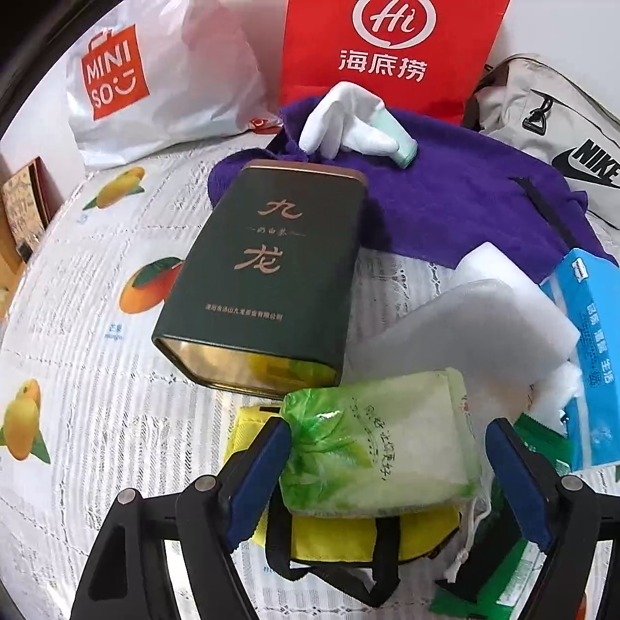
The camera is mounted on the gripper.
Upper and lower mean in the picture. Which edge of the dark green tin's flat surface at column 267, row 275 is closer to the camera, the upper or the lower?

lower

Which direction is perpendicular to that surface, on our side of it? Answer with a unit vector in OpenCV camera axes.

(0.01, -0.52, -0.86)

